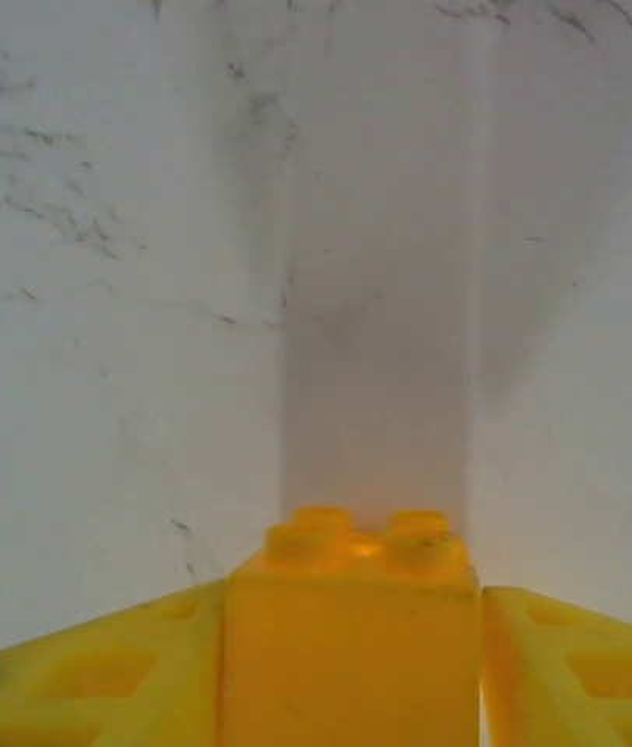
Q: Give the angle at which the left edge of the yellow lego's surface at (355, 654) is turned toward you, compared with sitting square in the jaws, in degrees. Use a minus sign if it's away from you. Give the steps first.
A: Normal (right, down, forward): [-0.10, -0.08, -0.99]
Line between the fingertips: [1.00, 0.00, -0.08]
Result: -1
